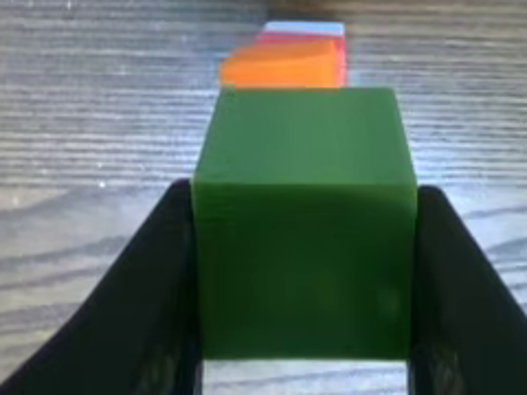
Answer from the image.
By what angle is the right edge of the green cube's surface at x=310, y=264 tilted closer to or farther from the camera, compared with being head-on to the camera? 0 degrees.
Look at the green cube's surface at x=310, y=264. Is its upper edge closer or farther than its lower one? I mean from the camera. Closer.
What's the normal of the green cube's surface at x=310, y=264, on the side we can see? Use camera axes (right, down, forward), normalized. (-0.07, 0.37, -0.93)
